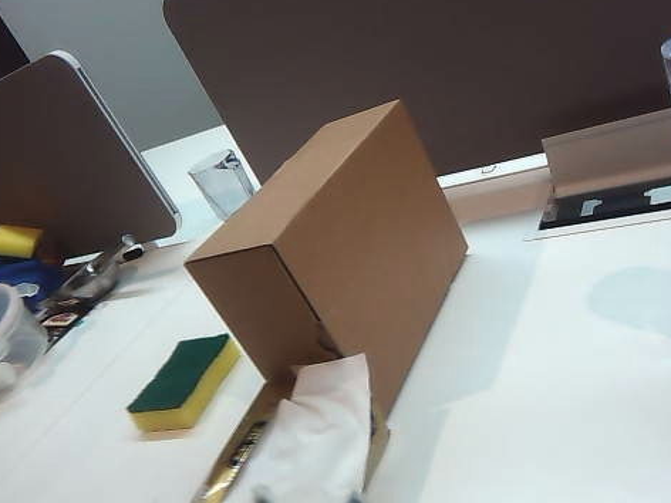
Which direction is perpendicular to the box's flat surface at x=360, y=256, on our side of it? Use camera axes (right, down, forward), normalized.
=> x=0.78, y=-0.14, z=-0.62
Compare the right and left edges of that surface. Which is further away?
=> Right
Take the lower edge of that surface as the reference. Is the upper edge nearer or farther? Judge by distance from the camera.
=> Farther
